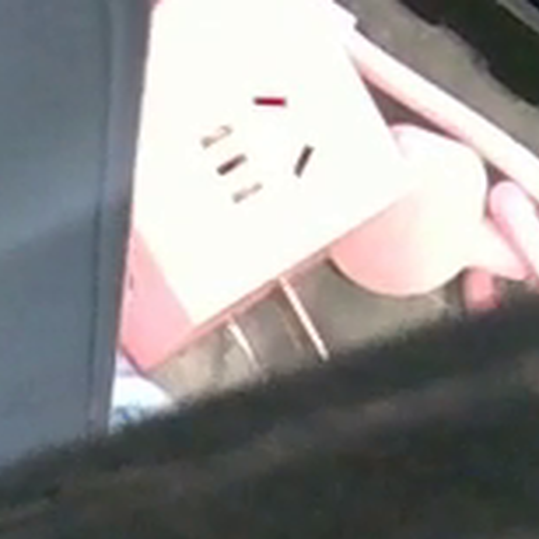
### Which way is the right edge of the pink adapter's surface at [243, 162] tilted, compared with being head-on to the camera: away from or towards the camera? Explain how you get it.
Normal (right, down, forward): x=0.32, y=-0.26, z=-0.91
Result: Away

